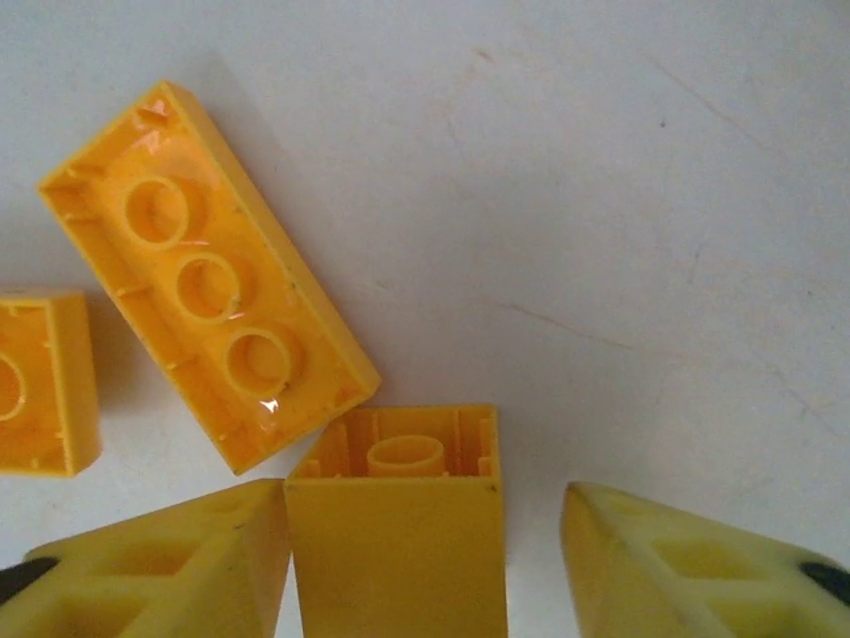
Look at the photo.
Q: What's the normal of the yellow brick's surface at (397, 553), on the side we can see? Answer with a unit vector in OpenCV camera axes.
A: (-0.09, 0.17, -0.98)
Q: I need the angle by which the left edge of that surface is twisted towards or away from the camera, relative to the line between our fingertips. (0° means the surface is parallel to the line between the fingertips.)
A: 5 degrees away
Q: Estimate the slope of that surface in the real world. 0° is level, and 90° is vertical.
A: 1 degree
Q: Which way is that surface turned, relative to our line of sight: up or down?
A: down
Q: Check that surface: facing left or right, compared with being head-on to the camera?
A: left
